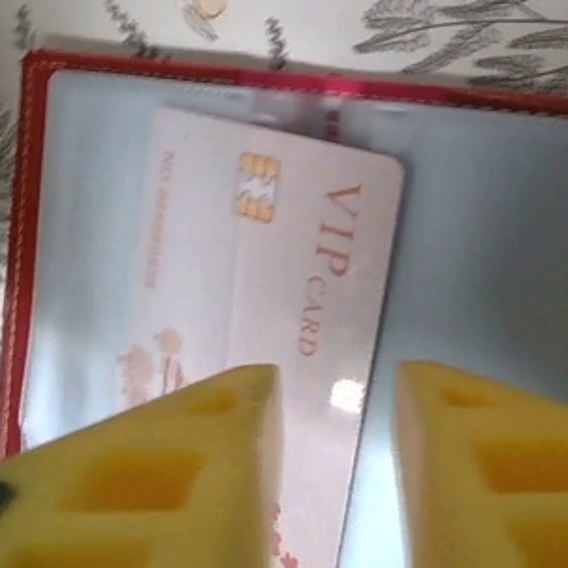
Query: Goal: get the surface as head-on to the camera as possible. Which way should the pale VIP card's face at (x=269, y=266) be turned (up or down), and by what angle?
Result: Turn it up by 10 degrees.
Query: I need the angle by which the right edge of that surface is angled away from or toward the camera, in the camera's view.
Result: Toward by 32 degrees.
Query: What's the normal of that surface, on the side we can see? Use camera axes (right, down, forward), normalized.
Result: [-0.50, 0.17, -0.85]
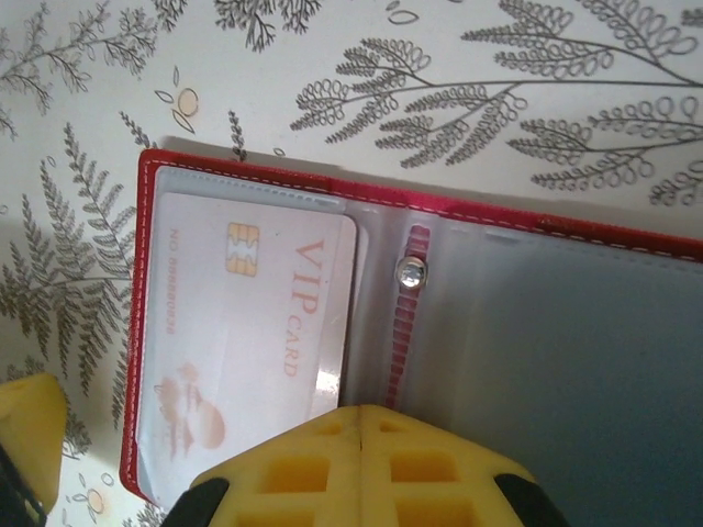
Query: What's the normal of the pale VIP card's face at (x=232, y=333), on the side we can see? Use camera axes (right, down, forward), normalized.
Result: [-0.42, 0.09, -0.90]
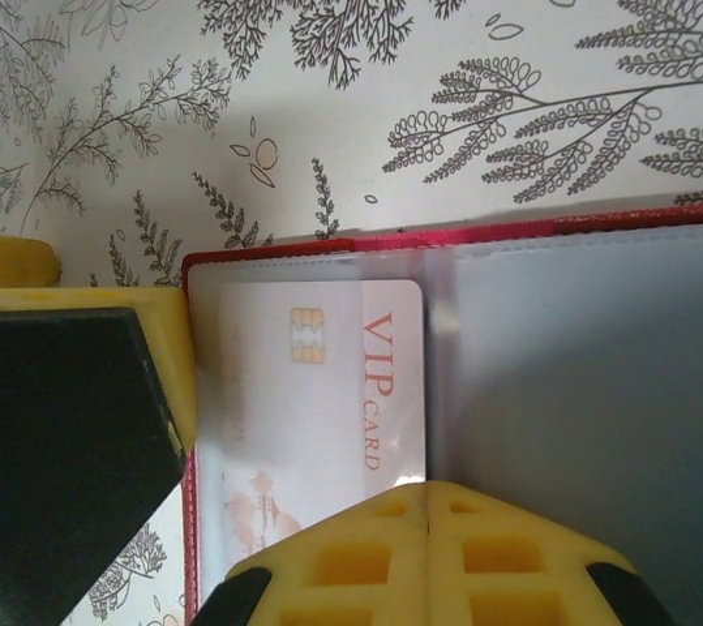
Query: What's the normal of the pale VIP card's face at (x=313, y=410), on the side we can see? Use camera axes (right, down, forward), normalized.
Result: [-0.63, 0.06, -0.78]
